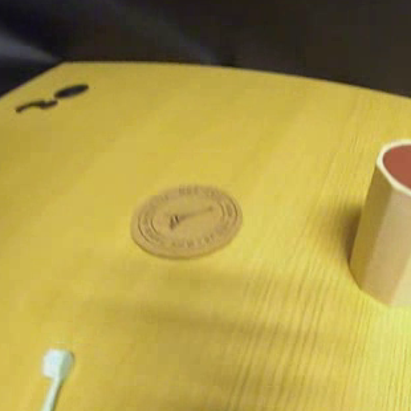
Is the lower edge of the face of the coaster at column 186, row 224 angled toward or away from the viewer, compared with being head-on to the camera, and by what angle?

47 degrees toward.

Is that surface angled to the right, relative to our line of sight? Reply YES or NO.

NO

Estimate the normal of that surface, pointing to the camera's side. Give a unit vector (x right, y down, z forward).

[-0.07, -0.76, -0.64]

